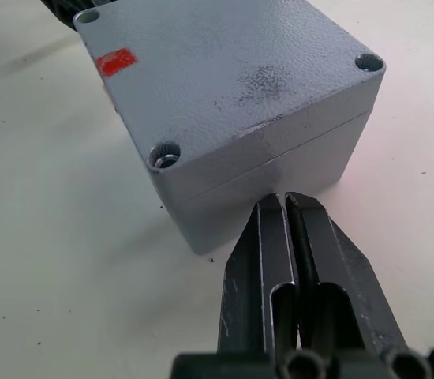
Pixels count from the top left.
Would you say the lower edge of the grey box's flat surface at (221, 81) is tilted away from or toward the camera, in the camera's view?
Toward

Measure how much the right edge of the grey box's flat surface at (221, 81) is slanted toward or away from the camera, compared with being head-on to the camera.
Toward by 11 deg

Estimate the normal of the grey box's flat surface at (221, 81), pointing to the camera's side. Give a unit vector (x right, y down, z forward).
x=-0.14, y=-0.51, z=-0.85

